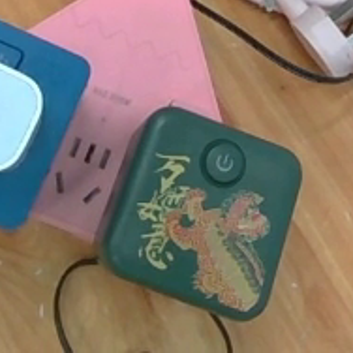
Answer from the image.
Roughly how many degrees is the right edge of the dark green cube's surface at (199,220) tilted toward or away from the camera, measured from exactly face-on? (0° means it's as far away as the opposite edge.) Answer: 10° away
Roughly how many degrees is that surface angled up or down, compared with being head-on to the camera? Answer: 2° up
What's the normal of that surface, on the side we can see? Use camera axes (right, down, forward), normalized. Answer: x=0.15, y=-0.08, z=-0.99
